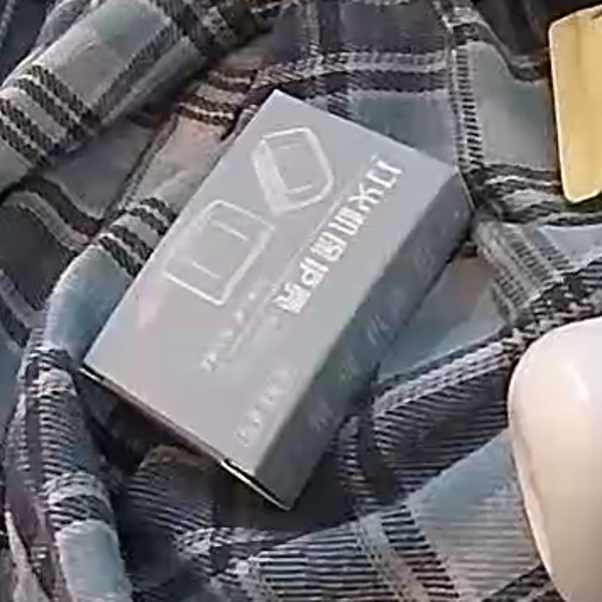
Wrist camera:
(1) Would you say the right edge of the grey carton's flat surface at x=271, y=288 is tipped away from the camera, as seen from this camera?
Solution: Nope.
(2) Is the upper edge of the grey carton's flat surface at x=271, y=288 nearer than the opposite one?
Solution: Nope.
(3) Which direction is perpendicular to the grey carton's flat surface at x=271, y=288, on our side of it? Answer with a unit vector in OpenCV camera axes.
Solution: (-0.32, -0.48, -0.82)
